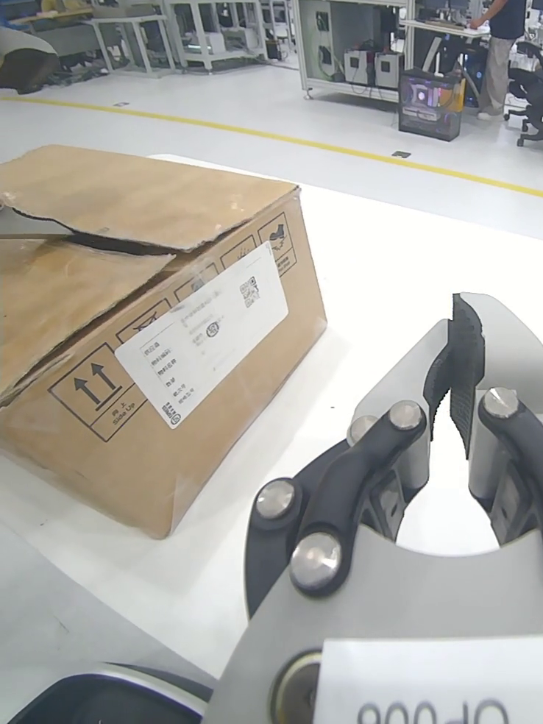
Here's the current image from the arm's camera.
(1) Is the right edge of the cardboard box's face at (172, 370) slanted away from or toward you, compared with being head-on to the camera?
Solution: Away from me.
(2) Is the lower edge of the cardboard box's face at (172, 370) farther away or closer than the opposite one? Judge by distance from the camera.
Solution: Farther away.
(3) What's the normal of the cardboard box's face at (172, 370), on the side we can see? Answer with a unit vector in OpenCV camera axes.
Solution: [0.78, 0.27, -0.56]
